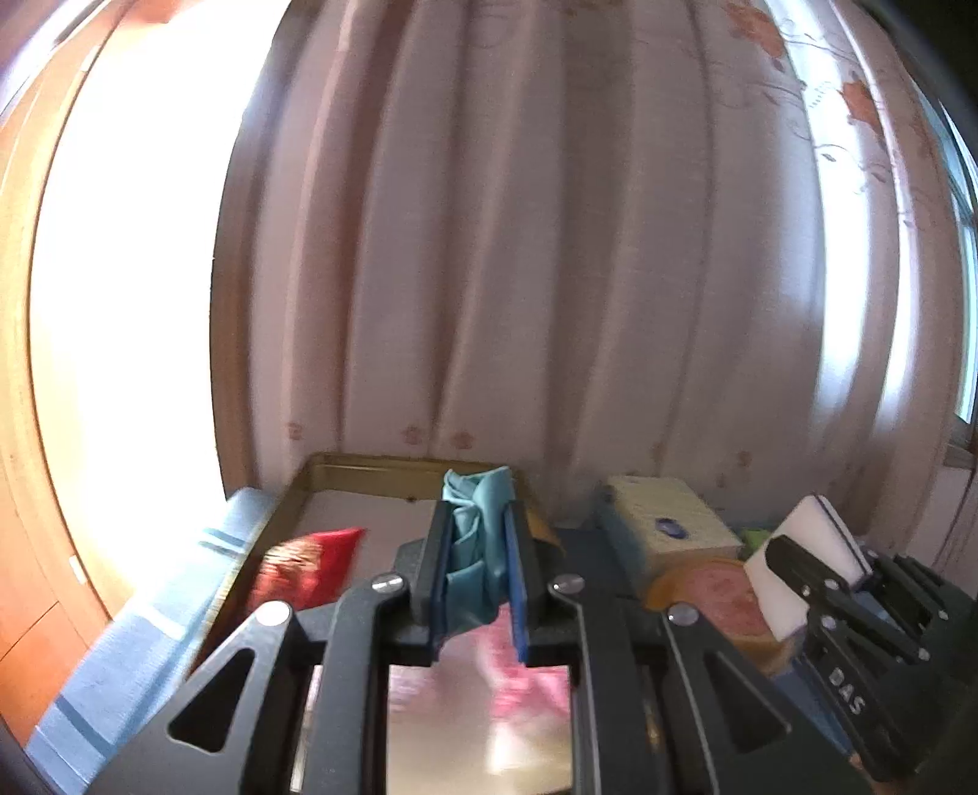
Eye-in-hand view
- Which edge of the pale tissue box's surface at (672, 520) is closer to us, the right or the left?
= the left edge
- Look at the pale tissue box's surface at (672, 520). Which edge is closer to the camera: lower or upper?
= the lower edge
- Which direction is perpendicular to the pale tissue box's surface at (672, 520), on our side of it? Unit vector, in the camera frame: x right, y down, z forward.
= [0.11, -0.95, -0.28]
